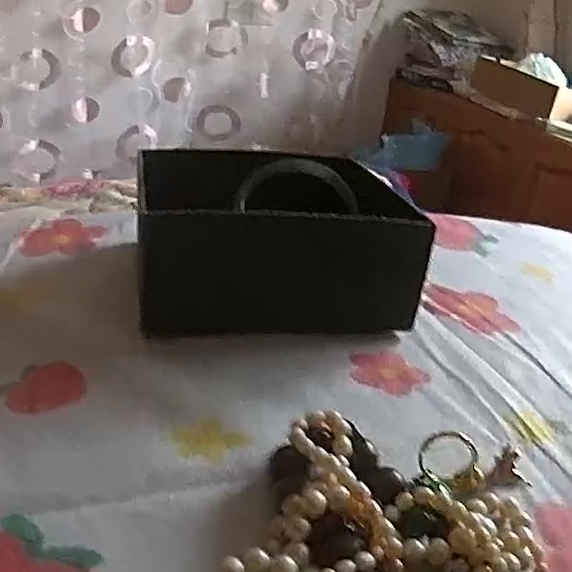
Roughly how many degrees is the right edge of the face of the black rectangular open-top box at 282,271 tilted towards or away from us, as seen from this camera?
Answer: away by 13 degrees
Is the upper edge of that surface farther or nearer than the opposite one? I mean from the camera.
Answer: nearer
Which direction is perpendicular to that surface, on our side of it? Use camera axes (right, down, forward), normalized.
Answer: x=0.21, y=0.45, z=-0.87
